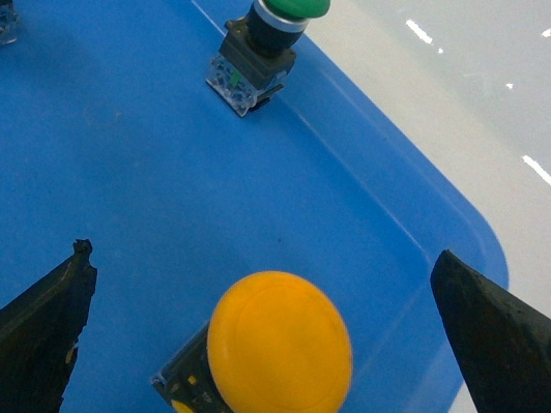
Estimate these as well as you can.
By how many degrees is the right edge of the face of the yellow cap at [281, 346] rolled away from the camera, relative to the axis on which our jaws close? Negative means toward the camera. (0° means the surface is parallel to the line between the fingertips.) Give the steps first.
Normal (right, down, forward): [0.39, -0.44, -0.81]
Line between the fingertips: [0.99, 0.01, 0.11]
Result: 17

